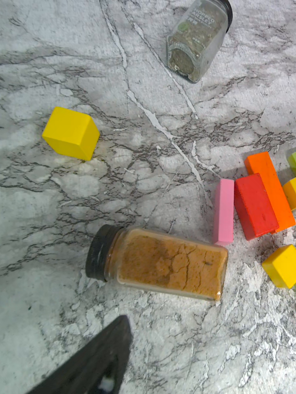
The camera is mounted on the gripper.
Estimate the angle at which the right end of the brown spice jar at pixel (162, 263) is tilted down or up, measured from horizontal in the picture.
12 deg down

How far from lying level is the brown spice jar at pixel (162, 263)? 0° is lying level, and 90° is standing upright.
0 deg

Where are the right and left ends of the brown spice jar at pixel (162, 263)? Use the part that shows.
(224, 276) and (89, 248)

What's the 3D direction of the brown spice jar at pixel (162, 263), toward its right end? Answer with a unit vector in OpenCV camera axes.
[0.96, 0.25, -0.15]

